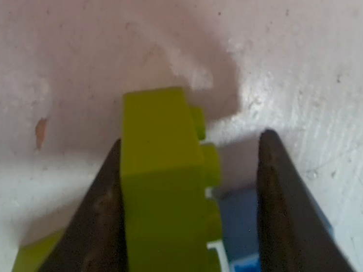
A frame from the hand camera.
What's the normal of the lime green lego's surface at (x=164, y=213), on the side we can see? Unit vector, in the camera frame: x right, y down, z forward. (0.10, 0.50, -0.86)
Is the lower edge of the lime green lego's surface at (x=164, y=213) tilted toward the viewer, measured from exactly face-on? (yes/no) no
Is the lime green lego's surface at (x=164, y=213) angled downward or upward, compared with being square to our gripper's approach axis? up
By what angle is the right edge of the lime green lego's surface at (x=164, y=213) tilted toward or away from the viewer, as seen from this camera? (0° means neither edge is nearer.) away by 4°
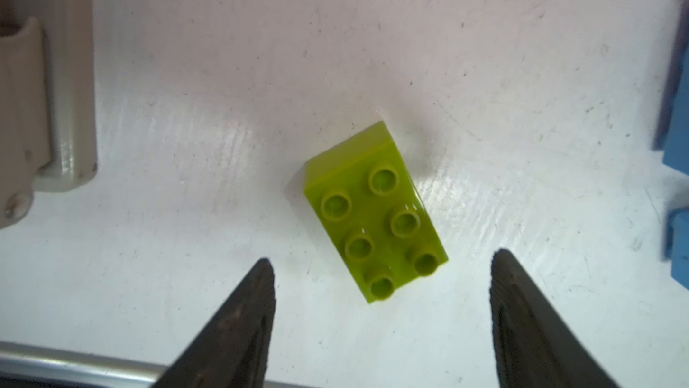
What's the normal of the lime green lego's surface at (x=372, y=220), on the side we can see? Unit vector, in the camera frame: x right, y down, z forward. (0.08, 0.47, -0.88)
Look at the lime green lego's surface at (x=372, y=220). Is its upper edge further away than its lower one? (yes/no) no
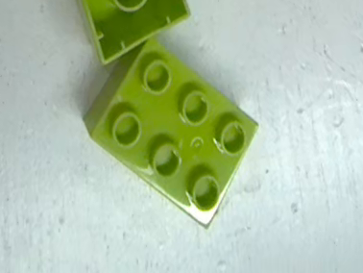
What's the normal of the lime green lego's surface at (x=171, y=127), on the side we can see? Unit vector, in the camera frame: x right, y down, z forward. (0.26, 0.23, -0.94)
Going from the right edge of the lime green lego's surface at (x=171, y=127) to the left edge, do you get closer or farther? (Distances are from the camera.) closer
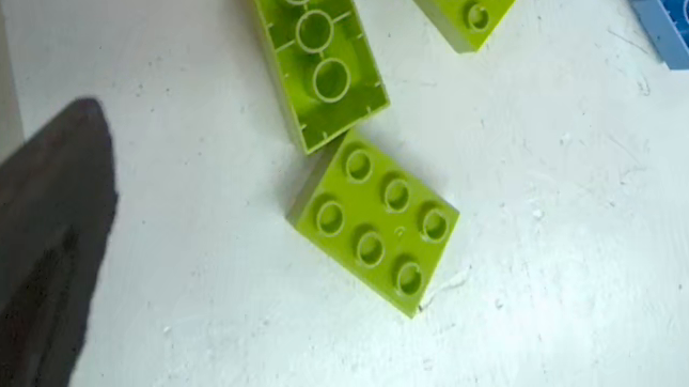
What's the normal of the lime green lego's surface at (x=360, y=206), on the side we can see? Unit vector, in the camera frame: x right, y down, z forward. (0.23, 0.07, -0.97)
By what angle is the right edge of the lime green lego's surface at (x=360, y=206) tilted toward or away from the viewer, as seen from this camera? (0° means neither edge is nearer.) away by 15°
